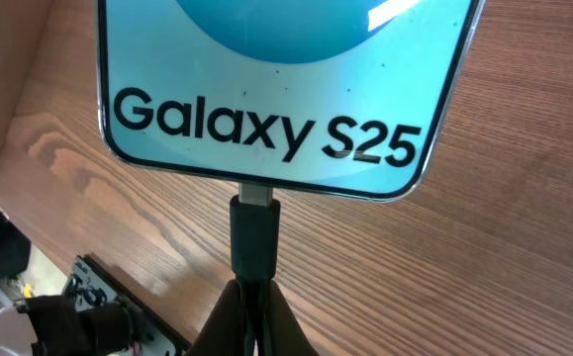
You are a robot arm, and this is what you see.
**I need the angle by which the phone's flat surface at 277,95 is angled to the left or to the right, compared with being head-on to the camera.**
0°.

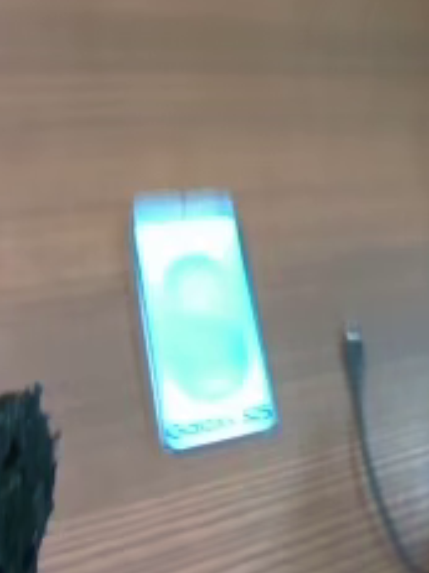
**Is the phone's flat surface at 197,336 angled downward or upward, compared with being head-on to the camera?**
Up.

